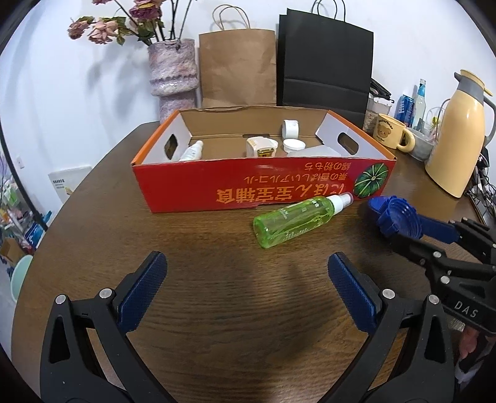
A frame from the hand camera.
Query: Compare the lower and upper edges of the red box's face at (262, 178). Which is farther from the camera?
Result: lower
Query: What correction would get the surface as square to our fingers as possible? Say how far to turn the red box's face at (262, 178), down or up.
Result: turn it 28° up
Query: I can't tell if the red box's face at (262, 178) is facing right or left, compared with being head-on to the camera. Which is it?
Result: right
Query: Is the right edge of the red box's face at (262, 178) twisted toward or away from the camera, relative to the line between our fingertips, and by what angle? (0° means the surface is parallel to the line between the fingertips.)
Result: 5° away
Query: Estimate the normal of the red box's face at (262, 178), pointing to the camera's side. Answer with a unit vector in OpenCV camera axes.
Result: [0.10, 0.70, -0.71]
